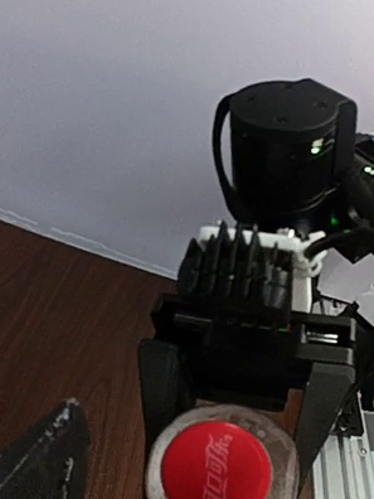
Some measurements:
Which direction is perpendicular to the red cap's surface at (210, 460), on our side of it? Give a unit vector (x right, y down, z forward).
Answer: x=-0.25, y=-0.45, z=-0.86
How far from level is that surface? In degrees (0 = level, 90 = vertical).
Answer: 39 deg.
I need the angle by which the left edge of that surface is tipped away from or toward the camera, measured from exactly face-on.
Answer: 12 deg away from the camera.
